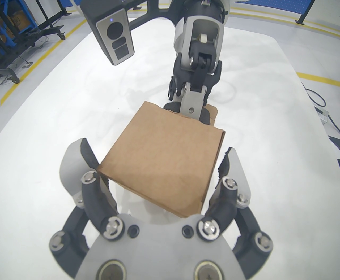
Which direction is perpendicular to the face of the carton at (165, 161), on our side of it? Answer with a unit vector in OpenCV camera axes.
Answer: (0.06, -0.47, -0.88)
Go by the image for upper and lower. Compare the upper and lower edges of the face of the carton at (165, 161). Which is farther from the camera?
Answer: The upper edge.
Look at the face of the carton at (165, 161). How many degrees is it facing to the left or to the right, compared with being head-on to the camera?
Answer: 2° to the right.
